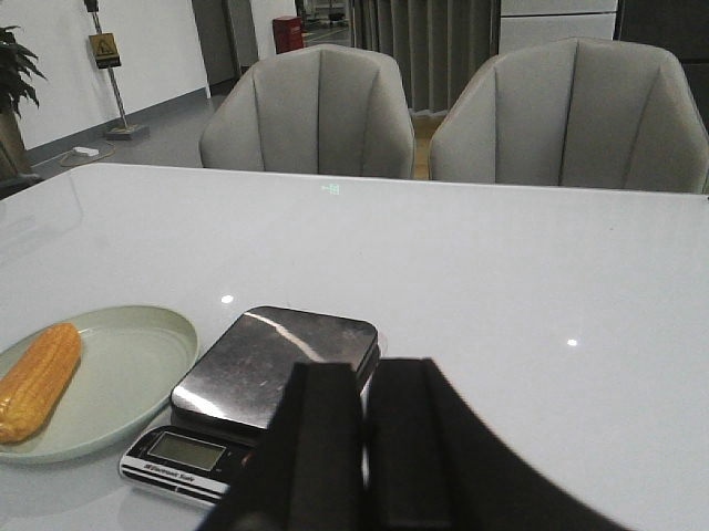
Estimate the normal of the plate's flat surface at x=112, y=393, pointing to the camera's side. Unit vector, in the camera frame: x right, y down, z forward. (-0.08, -0.87, -0.49)
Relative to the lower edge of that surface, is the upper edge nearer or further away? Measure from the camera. further away
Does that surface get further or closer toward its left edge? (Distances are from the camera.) further
